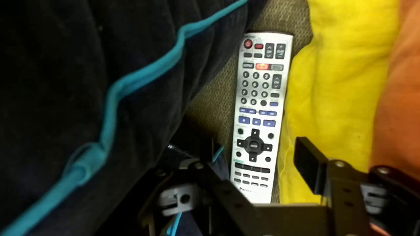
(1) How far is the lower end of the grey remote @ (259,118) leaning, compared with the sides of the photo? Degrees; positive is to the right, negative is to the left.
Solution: -6
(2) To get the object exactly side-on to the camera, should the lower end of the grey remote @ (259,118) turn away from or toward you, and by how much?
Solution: turn it toward me by 19 degrees
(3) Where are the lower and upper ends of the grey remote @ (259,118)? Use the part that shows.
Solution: (250,202) and (268,32)
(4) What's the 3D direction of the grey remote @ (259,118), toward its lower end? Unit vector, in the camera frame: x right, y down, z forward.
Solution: x=-0.04, y=0.95, z=0.30
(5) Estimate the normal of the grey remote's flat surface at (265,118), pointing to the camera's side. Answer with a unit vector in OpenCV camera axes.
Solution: x=-0.35, y=0.26, z=-0.90
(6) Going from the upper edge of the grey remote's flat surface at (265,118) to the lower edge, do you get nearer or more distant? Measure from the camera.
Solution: more distant
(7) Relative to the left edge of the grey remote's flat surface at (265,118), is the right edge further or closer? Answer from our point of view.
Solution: closer
